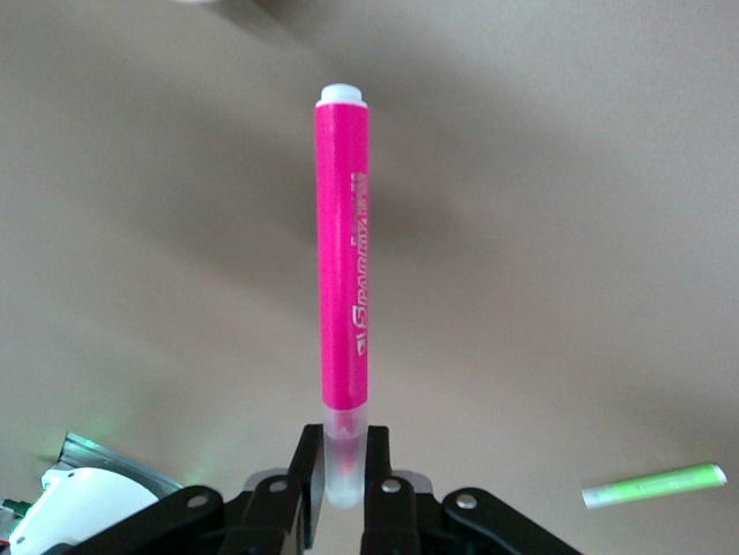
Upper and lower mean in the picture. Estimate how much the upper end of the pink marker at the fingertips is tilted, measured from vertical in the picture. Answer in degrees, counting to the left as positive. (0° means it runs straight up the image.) 1
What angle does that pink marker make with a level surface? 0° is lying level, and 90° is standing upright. 18°
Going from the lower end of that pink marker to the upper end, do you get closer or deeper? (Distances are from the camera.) closer
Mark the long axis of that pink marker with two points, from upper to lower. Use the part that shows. (339,84) and (347,507)
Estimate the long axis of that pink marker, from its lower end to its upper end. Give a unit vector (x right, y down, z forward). [0.00, -0.97, -0.25]
